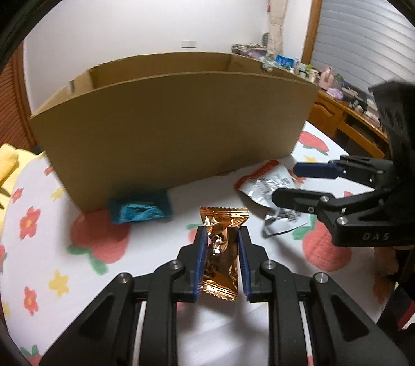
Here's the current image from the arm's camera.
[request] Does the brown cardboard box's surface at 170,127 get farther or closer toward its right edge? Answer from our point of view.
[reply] farther
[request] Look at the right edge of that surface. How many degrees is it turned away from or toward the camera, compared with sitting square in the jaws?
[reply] 27 deg away
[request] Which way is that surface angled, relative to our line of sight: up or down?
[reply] down
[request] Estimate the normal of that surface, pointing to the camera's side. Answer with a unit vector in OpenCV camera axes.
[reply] (0.41, 0.72, -0.56)
